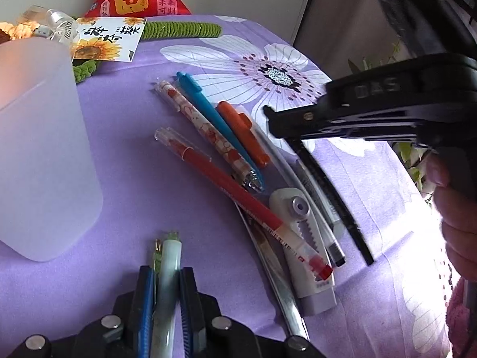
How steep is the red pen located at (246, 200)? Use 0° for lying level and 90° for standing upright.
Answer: 7 degrees
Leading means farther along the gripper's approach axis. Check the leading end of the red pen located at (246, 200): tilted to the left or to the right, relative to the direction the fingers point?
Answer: left
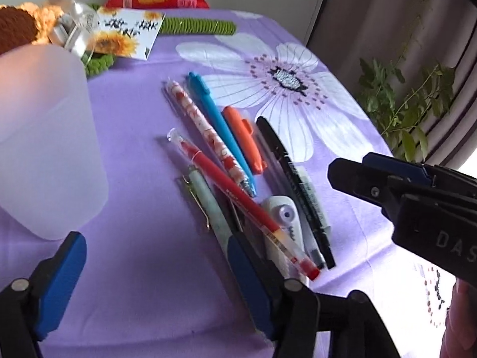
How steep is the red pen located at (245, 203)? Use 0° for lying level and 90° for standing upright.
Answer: 7 degrees
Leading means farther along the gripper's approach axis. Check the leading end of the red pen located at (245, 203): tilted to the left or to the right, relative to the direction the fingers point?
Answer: left
